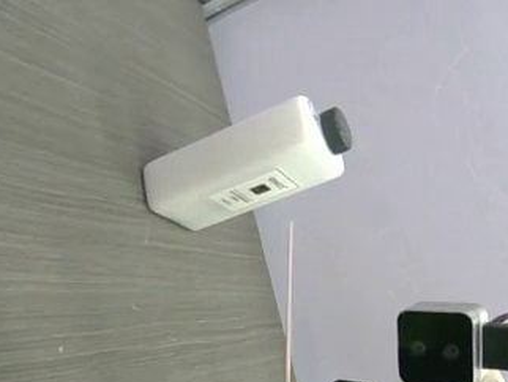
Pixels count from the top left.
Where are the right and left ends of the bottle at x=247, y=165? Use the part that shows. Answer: x=348, y=125 and x=148, y=205
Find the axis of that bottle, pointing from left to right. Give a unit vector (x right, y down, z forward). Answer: [0.88, -0.33, -0.35]
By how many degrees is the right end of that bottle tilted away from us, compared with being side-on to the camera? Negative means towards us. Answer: -21
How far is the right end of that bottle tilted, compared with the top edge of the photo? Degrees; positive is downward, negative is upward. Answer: -22
